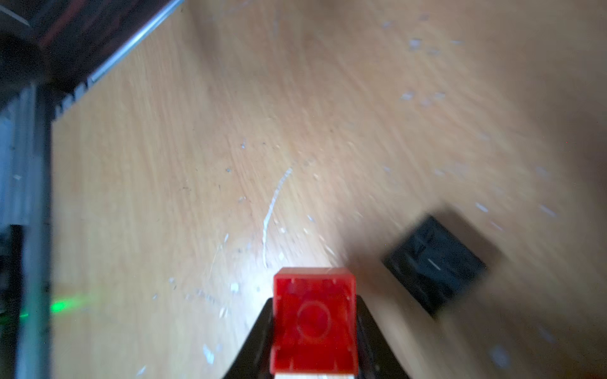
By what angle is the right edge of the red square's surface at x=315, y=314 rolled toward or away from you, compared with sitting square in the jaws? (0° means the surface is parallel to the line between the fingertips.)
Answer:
Toward by 3 degrees.
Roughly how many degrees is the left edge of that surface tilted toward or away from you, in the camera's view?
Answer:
Away by 2 degrees.
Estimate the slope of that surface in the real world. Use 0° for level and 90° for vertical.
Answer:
16 degrees.
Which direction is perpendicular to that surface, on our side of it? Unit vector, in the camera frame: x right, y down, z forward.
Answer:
x=-0.08, y=-0.19, z=-0.98
